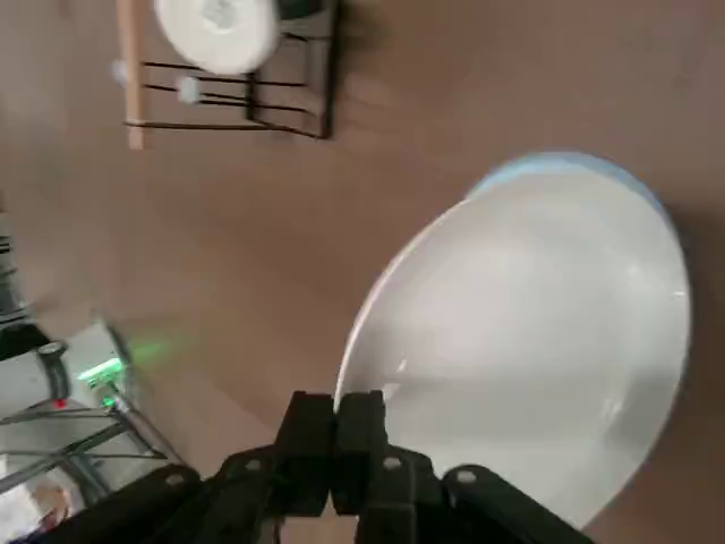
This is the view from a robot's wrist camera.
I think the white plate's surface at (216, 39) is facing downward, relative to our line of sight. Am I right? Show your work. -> Normal (right, down, forward): x=-0.08, y=0.63, z=-0.77
Result: yes
